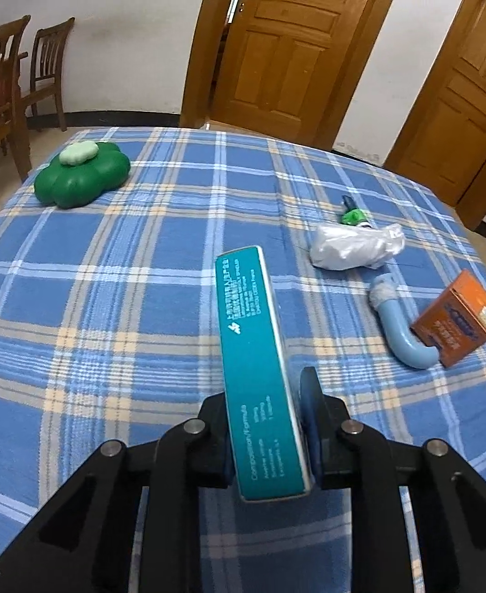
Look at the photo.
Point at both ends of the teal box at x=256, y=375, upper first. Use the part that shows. x=238, y=247 and x=278, y=500
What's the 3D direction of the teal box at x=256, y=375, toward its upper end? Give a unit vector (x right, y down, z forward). x=-0.10, y=-0.80, z=0.59
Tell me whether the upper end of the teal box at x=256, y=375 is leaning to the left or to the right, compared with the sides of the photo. to the left
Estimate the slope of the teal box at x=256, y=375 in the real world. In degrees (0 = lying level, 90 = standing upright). 0°
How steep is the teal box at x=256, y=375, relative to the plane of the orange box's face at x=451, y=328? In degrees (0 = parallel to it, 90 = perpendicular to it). 29°
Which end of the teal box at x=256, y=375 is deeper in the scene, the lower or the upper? the upper end
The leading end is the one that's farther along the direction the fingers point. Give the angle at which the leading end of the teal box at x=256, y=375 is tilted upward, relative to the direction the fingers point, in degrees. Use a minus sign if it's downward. 40
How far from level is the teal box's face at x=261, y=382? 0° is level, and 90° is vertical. 22°
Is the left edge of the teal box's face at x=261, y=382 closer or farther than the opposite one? farther
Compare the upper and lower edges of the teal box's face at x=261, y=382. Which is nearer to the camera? the lower edge
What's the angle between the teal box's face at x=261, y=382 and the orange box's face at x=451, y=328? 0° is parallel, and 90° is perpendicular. 72°
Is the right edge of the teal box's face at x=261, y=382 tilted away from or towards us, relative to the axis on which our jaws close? towards us
